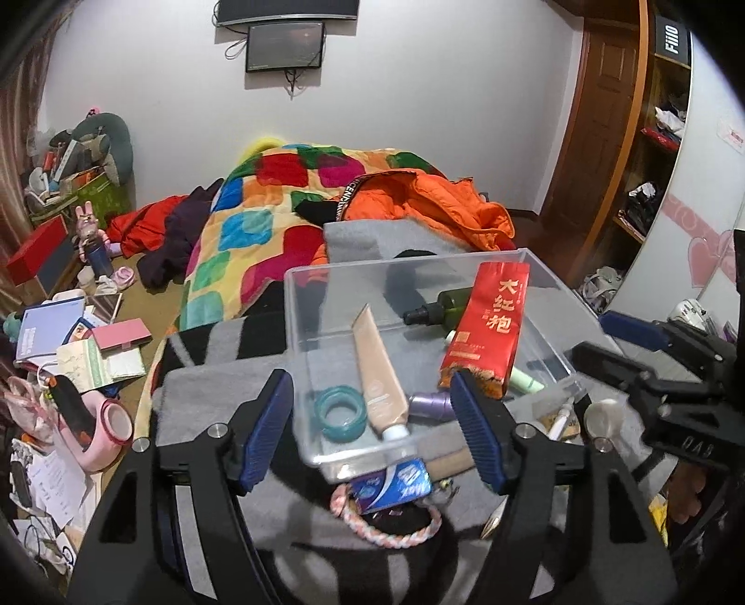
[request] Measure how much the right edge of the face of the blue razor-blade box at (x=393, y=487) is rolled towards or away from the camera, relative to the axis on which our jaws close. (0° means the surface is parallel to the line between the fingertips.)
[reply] towards by 10°
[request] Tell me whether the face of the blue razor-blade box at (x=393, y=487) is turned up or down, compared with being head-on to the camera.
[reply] up
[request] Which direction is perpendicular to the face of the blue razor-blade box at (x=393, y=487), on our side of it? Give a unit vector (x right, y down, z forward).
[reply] x=-0.17, y=-0.71, z=-0.69
